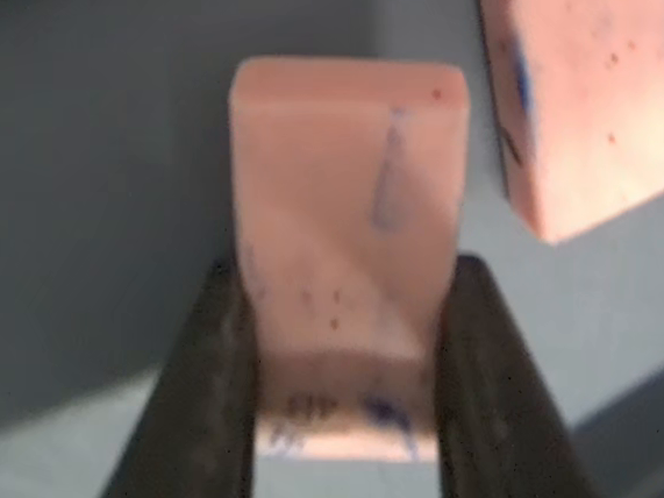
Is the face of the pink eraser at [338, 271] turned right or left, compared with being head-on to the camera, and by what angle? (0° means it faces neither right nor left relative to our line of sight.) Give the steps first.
Normal (right, down, forward): [-0.05, 0.56, -0.82]
Result: left by 3 deg
